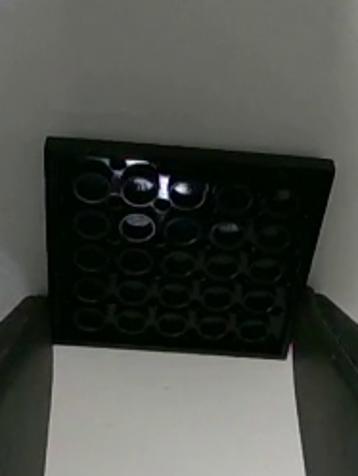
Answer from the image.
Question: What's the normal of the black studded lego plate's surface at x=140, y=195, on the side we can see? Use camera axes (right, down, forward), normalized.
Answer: (-0.02, 0.63, -0.78)

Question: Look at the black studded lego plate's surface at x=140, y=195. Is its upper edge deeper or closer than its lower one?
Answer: Closer

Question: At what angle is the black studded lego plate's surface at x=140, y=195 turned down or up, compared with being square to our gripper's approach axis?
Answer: 13 degrees up

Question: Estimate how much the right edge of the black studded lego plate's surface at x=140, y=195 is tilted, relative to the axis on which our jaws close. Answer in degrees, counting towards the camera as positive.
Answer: 1

